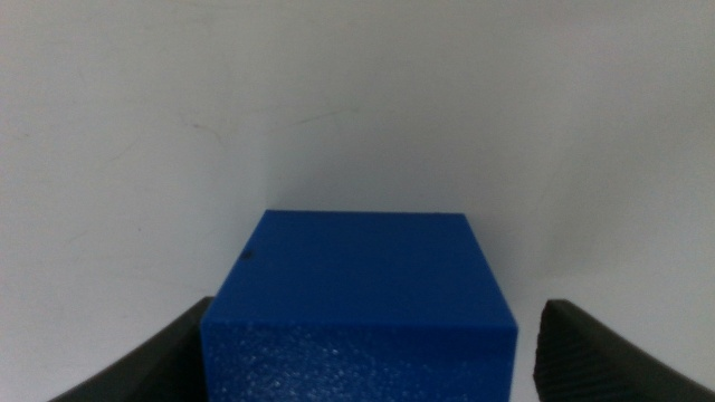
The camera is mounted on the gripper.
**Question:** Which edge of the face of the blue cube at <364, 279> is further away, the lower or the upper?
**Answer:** upper

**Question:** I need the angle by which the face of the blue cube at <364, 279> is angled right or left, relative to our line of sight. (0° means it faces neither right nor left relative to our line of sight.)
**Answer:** 3° right

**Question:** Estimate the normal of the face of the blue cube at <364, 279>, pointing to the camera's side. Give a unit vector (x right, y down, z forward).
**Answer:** x=0.02, y=-0.94, z=-0.34

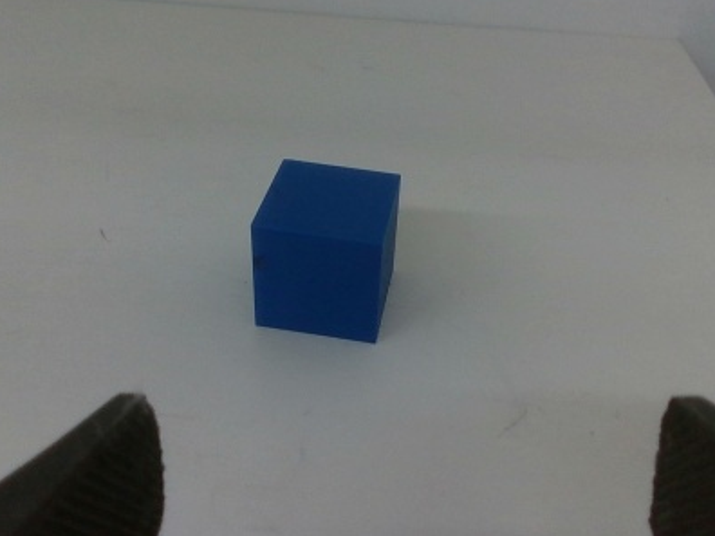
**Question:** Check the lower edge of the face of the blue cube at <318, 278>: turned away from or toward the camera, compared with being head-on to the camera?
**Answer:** away

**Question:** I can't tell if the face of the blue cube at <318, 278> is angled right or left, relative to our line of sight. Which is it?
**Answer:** left

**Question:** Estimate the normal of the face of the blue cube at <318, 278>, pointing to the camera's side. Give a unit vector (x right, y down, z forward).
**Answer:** x=-0.18, y=0.62, z=-0.77

